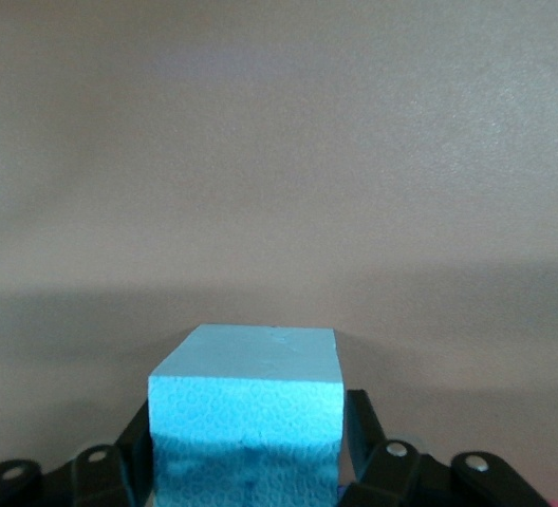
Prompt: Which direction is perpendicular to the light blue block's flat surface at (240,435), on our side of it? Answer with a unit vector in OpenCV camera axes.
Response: x=-0.08, y=0.11, z=-0.99

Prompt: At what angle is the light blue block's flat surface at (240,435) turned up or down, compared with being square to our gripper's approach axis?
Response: 0°

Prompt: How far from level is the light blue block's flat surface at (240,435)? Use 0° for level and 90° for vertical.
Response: 2°

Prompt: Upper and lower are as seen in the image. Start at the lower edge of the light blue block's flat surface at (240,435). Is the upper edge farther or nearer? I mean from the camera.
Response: nearer

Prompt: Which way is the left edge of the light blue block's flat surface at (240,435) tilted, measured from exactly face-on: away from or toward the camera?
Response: away from the camera

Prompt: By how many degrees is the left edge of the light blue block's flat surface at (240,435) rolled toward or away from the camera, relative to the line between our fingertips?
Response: 4° away from the camera

